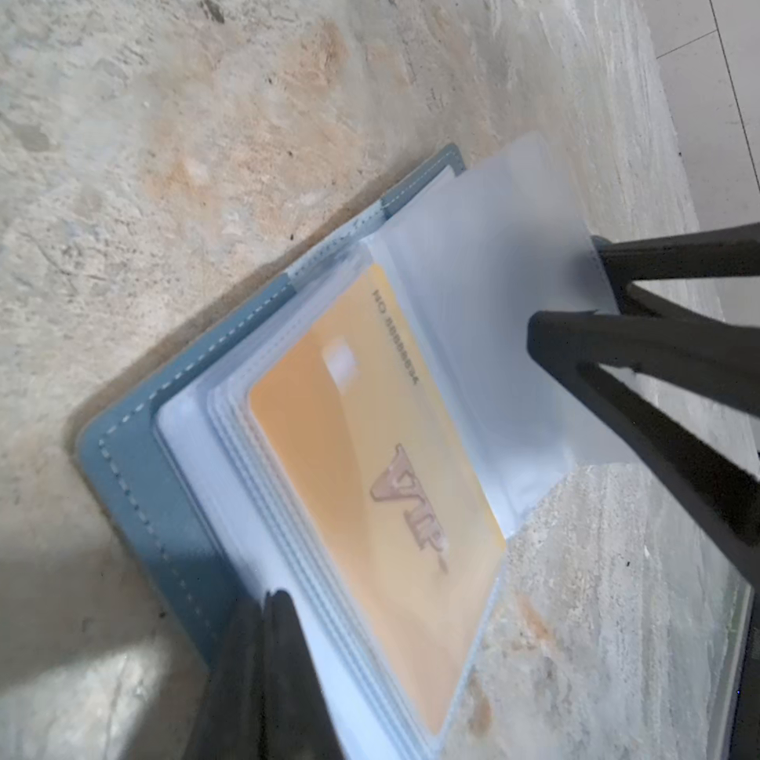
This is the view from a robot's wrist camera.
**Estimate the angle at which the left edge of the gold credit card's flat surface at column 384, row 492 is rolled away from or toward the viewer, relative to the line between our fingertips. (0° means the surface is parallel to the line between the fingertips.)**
40 degrees toward the viewer

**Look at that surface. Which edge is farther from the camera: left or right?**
The right edge

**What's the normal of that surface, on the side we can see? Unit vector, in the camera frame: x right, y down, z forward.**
[0.80, -0.13, -0.59]

